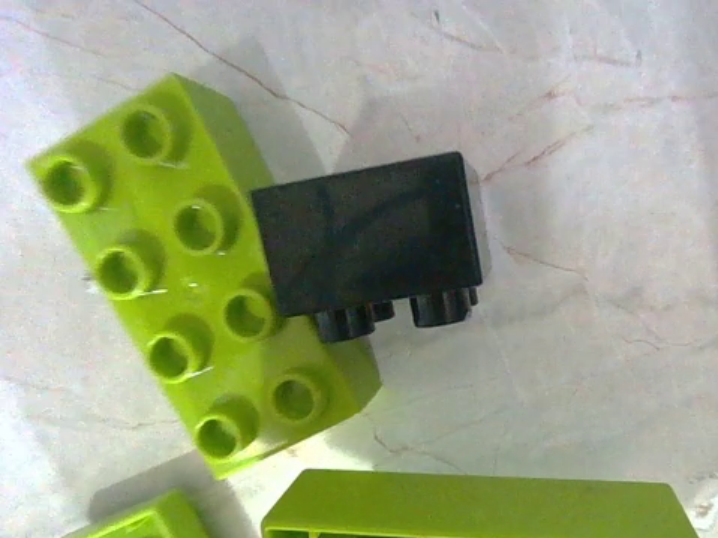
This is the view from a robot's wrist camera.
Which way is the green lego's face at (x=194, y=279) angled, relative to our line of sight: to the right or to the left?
to the left
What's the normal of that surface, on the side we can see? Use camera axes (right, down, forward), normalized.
[-0.25, 0.05, -0.97]
